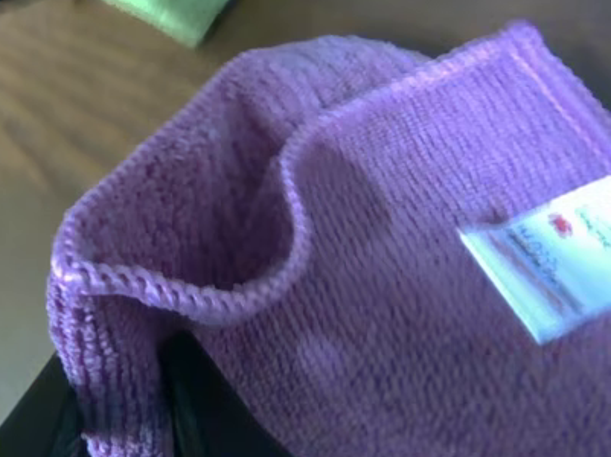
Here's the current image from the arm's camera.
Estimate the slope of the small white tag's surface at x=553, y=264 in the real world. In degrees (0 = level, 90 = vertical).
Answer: 4 deg
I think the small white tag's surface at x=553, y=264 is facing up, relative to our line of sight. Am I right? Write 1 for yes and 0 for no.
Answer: 1
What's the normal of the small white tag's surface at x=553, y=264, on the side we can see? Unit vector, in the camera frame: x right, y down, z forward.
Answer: [-0.05, -0.22, -0.97]
